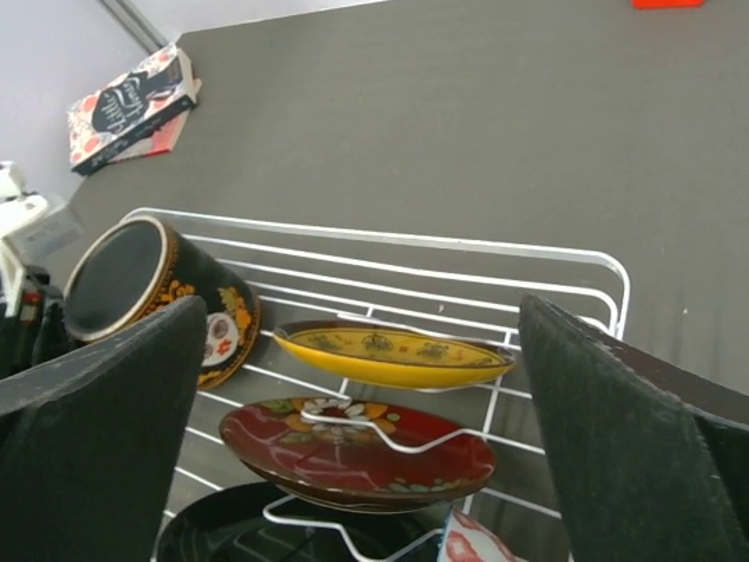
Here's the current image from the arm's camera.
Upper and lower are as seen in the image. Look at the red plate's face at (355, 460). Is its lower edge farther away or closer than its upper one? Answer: Closer.
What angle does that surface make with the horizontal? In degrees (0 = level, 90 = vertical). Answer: 64°.
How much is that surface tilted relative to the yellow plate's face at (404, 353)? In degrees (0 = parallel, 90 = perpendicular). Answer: 12°.
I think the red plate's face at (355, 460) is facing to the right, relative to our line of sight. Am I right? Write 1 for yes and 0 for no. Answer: 1
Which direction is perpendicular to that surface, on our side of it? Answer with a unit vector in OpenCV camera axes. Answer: (0.14, -0.99, -0.06)
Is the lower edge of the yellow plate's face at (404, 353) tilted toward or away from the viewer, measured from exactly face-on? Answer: Toward.
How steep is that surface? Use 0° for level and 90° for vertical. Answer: 52°.
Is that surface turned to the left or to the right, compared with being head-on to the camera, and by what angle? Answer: Right by 1°.
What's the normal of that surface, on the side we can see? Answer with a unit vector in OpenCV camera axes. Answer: (-0.01, -0.98, -0.22)
